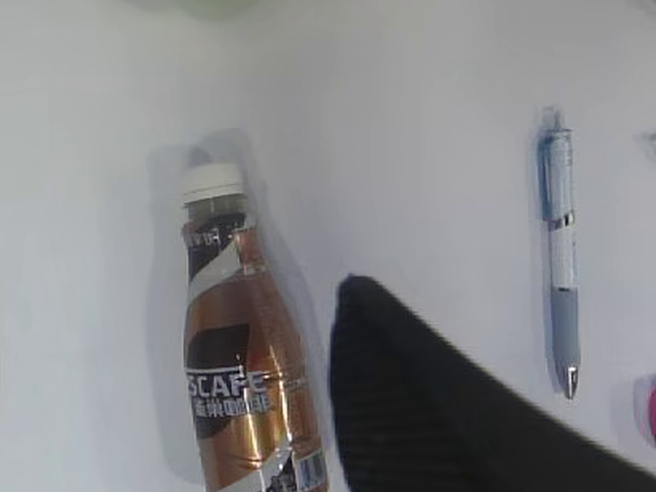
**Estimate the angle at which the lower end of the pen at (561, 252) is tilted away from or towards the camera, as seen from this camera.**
away by 1°

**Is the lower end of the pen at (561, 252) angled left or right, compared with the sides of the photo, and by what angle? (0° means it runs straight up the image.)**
right by 3°

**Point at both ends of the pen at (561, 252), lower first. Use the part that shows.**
(568, 398) and (554, 114)

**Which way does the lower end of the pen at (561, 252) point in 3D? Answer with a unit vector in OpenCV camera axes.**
(-0.01, 1.00, 0.02)

